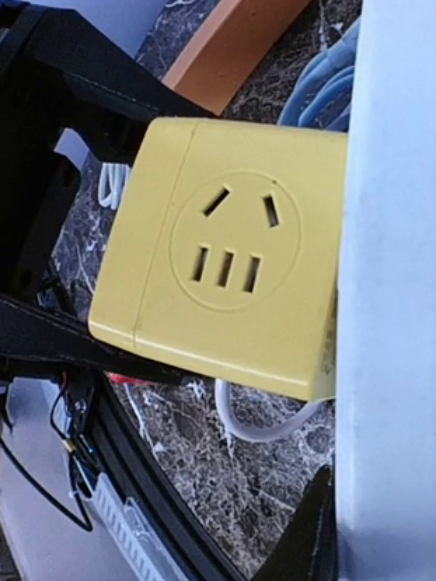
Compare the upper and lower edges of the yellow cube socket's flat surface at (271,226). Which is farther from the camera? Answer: The upper edge
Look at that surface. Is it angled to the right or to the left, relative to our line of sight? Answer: To the left
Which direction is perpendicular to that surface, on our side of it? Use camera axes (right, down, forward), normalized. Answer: (-0.41, -0.20, -0.89)
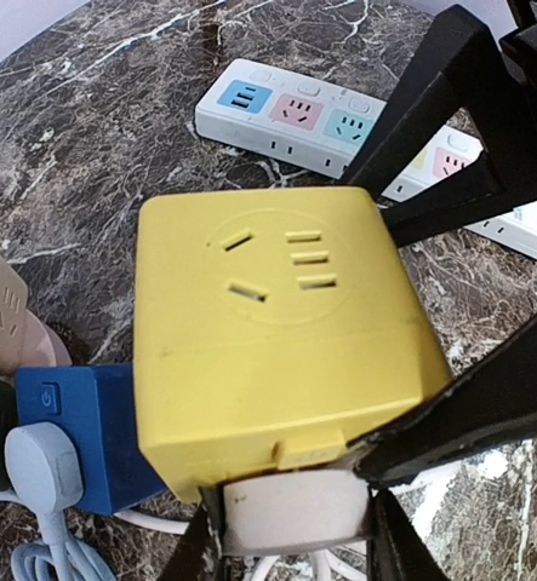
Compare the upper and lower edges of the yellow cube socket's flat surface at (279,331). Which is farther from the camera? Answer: The upper edge
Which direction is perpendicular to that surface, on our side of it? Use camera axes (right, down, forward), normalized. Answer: (0.09, -0.59, -0.80)
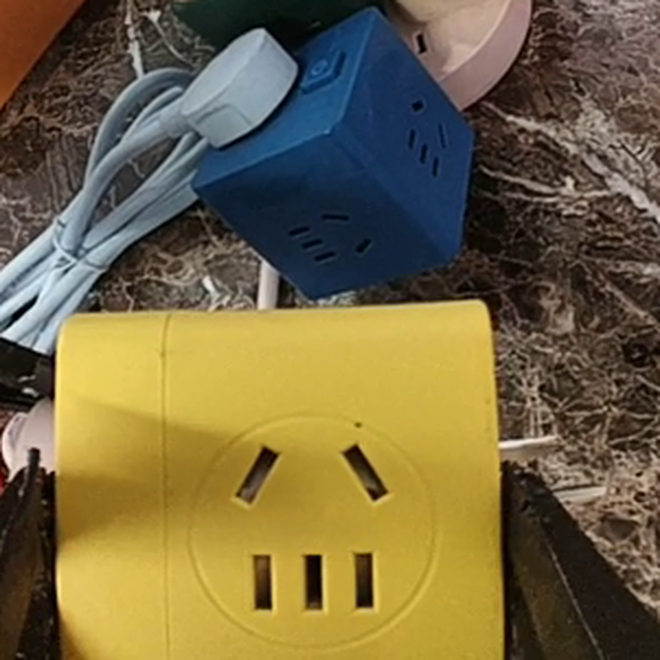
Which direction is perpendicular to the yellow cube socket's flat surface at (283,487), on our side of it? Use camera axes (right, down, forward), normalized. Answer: (-0.03, -0.13, -0.99)
